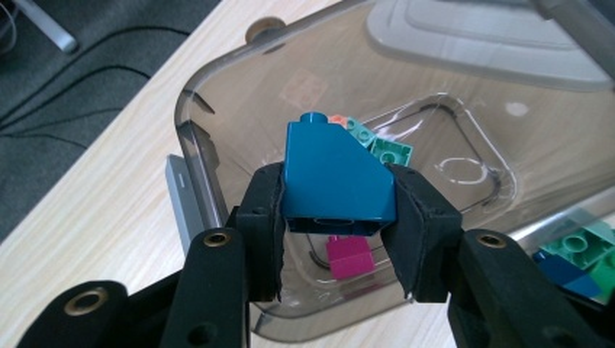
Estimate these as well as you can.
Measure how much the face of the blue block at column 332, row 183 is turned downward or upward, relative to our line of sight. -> upward by 27°
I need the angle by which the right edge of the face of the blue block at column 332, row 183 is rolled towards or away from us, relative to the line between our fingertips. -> towards us by 3°
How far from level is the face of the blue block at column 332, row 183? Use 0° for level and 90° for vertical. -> 12°
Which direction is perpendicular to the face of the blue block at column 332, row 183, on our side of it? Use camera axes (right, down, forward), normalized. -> (-0.05, -0.49, -0.87)
